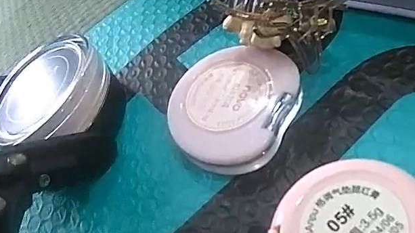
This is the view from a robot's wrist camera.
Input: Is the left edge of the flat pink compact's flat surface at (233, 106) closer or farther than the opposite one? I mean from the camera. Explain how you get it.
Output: Normal (right, down, forward): [-0.33, -0.57, -0.75]
Result: Farther
